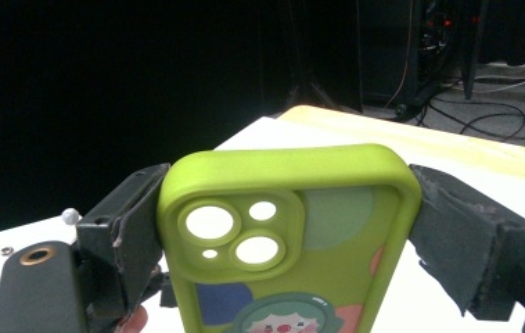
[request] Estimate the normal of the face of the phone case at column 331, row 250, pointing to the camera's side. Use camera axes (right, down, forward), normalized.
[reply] [0.11, 0.48, -0.87]
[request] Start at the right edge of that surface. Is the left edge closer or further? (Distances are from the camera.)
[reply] Closer
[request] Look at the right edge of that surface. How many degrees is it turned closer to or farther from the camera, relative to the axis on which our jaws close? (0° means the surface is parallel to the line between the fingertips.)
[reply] 5° farther from the camera
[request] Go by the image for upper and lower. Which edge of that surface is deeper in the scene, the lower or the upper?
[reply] The lower edge
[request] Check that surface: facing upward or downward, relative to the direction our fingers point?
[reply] Downward
